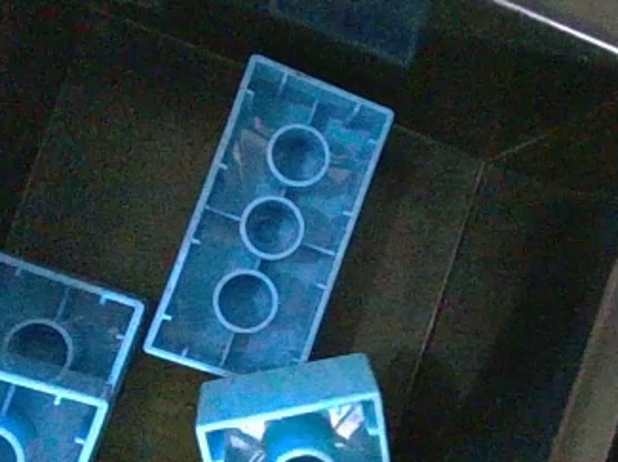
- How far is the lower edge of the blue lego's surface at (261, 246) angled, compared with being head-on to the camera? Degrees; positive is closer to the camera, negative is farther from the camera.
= 2
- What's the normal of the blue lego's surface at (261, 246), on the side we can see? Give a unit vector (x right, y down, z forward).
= [0.08, -0.06, -1.00]
